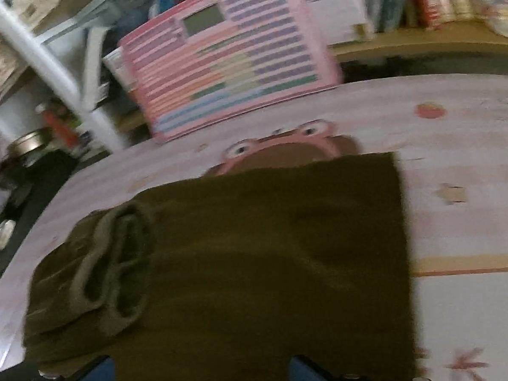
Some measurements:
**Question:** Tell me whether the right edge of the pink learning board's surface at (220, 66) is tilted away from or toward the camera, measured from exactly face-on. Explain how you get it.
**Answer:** Normal (right, down, forward): x=-0.28, y=0.25, z=-0.93
Result: Toward the camera.

